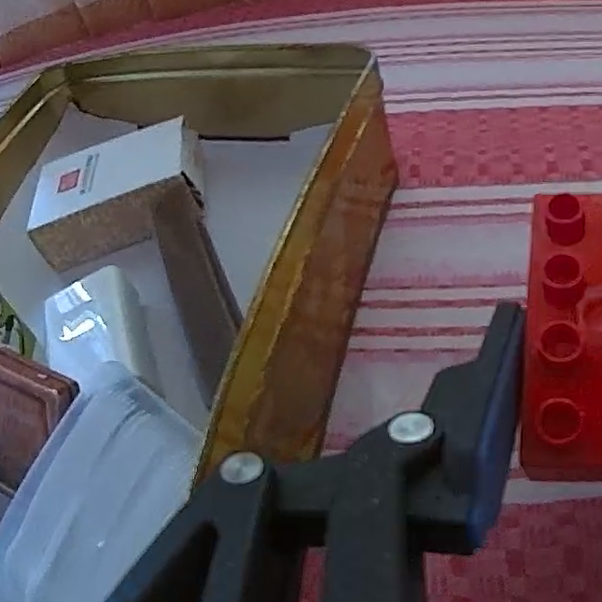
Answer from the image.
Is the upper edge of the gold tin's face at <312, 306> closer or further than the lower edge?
Closer
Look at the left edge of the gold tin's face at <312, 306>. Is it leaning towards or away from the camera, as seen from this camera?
Towards the camera
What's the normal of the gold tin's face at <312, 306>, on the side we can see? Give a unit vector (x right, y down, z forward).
[0.90, 0.08, -0.43]
